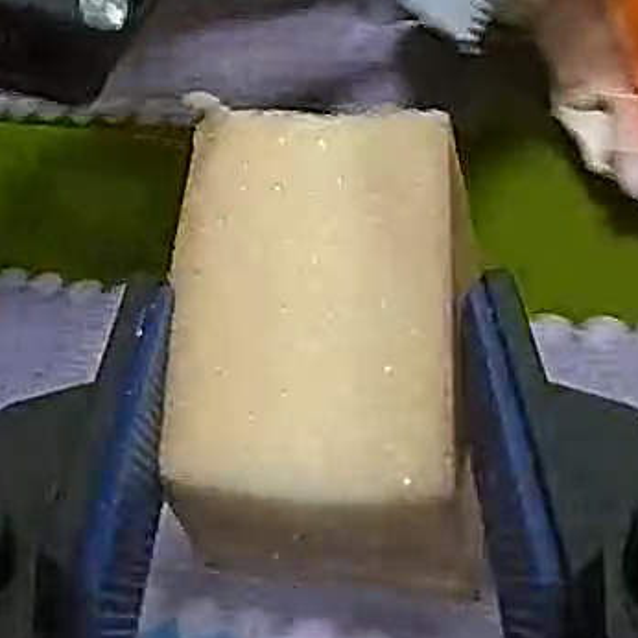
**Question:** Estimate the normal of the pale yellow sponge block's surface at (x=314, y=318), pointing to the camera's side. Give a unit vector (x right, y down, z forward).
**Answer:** x=-0.16, y=-0.48, z=-0.86

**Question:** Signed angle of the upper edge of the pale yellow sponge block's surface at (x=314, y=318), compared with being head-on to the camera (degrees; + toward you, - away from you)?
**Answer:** -29

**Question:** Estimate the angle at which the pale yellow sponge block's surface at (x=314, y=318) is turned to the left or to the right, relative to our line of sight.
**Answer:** 11 degrees to the left

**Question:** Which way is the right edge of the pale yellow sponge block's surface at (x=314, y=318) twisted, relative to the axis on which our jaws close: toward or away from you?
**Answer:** Toward me

